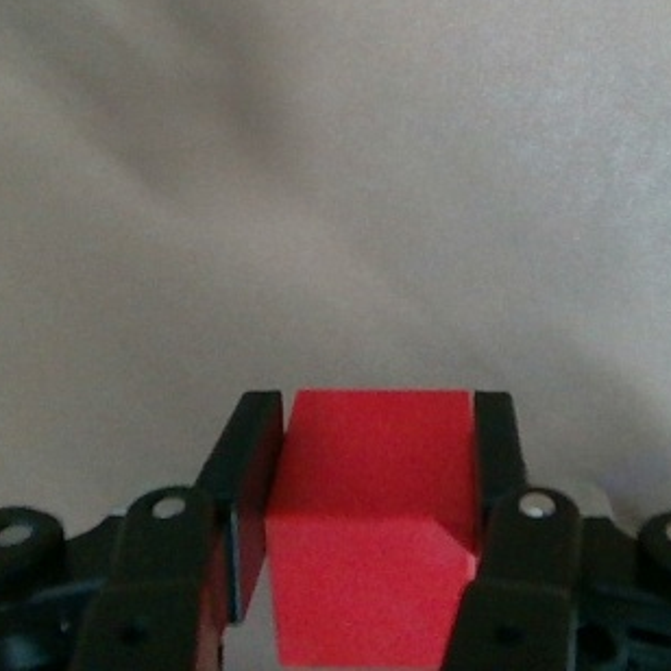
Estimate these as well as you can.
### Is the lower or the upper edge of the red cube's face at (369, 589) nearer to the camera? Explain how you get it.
Normal (right, down, forward): (-0.15, 0.53, -0.83)
Result: upper

